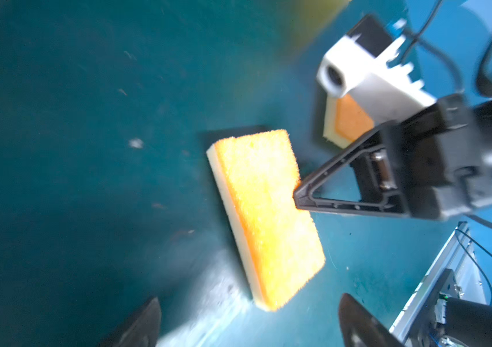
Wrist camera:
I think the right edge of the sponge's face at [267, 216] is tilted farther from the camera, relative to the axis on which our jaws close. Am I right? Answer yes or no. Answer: yes
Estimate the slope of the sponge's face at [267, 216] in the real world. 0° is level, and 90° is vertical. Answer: 2 deg
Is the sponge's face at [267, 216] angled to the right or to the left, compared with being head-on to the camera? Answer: to the right
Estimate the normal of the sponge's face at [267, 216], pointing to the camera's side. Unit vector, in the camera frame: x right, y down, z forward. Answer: (0.48, -0.21, -0.85)
